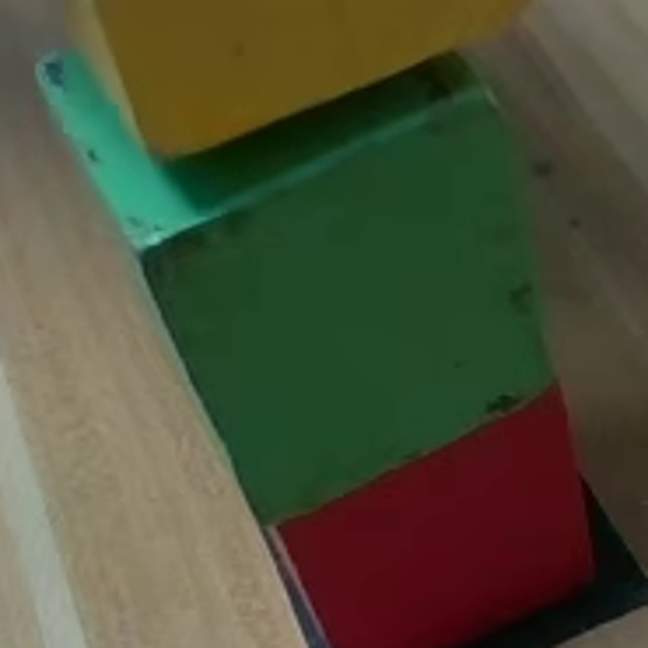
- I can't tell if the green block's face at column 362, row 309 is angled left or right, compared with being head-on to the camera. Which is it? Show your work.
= Normal (right, down, forward): (0.33, 0.51, -0.79)
Result: right
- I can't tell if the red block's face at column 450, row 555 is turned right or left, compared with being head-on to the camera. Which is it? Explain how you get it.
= Normal (right, down, forward): (0.31, 0.51, -0.80)
Result: right
